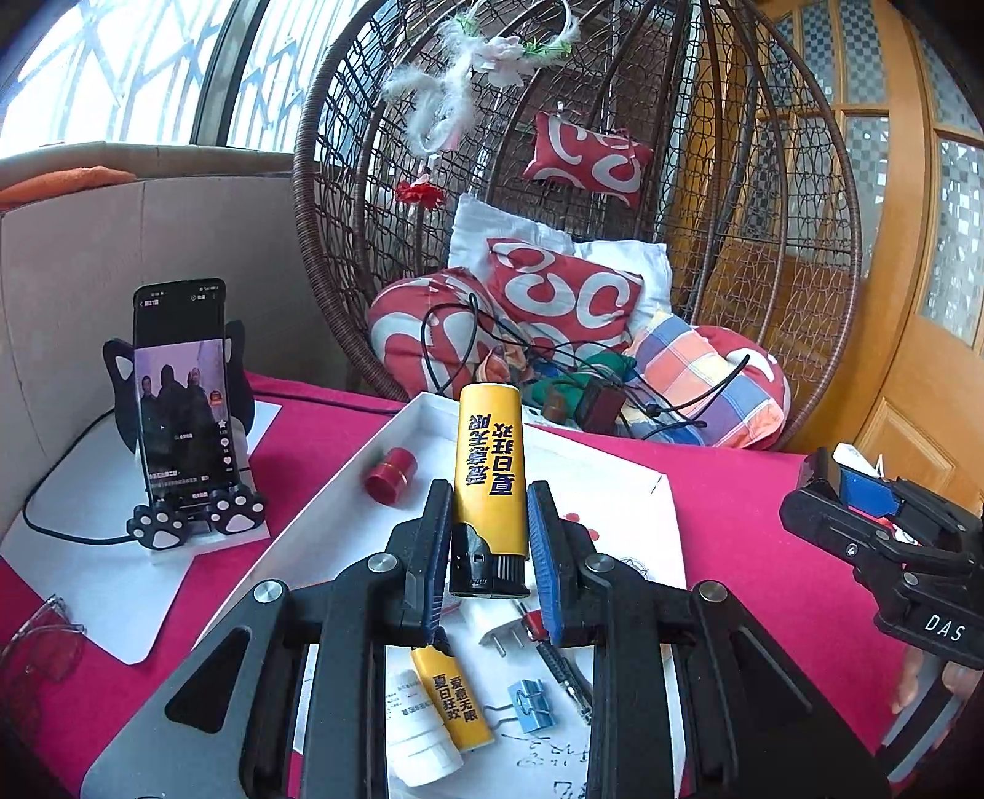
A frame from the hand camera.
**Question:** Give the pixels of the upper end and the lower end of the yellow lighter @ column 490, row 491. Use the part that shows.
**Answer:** column 494, row 383 and column 485, row 598

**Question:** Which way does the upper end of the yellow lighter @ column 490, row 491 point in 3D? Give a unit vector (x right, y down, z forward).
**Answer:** (0.04, -0.82, 0.57)

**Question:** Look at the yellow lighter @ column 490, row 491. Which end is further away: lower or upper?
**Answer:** upper

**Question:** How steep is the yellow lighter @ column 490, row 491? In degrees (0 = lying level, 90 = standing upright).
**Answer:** 25 degrees

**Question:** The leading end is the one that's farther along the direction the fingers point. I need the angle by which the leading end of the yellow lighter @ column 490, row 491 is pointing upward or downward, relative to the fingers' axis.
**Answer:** 41 degrees up

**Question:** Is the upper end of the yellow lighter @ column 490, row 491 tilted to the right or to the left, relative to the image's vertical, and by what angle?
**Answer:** 3 degrees right

